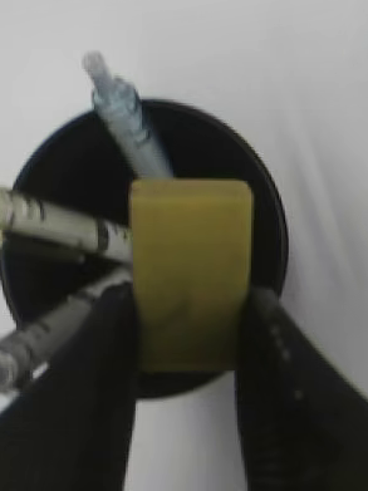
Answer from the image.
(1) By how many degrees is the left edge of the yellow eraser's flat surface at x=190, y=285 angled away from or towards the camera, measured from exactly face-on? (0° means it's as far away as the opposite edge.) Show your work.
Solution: Normal (right, down, forward): x=0.06, y=0.31, z=-0.95
Result: towards by 4 degrees
